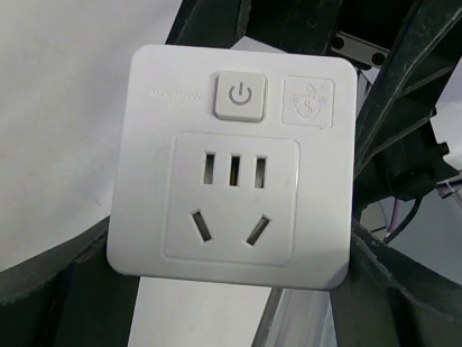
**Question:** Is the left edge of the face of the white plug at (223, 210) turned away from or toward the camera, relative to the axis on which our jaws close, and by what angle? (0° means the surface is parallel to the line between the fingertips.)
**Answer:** toward the camera by 1 degree

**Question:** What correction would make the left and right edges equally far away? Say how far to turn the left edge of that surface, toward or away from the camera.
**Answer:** turn it toward the camera by 4 degrees

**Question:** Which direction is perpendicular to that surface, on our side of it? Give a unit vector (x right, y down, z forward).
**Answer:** [-0.05, -0.13, -0.99]

